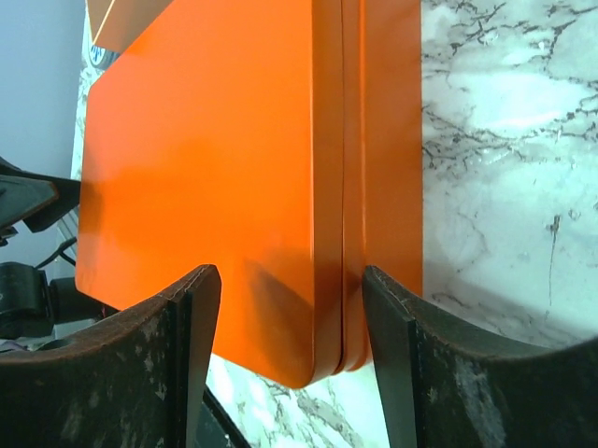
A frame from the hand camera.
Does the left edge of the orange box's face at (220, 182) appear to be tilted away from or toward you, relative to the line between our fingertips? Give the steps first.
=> Normal (right, down, forward): (-0.71, -0.01, -0.70)
Line between the fingertips: (1.00, -0.02, -0.02)
Result: away
